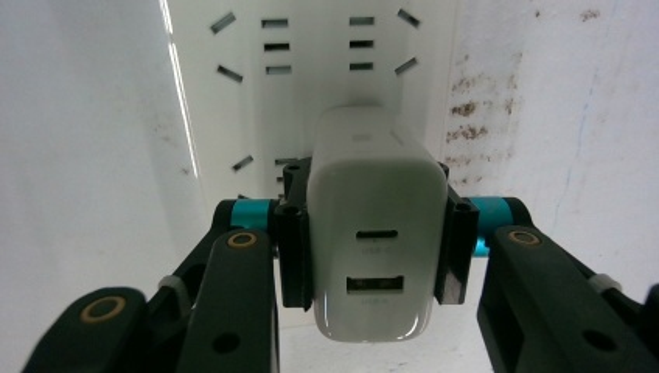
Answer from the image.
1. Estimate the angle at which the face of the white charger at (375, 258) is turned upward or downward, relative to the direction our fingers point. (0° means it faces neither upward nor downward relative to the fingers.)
down by 4 degrees
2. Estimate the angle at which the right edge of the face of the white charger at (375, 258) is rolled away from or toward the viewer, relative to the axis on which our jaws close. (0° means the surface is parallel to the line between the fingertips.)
away by 2 degrees
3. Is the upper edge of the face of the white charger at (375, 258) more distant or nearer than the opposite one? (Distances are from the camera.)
nearer
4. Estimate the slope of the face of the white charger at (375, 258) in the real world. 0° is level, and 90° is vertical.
7 degrees
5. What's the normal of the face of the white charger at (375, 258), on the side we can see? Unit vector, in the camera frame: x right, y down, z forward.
x=0.03, y=0.37, z=-0.93
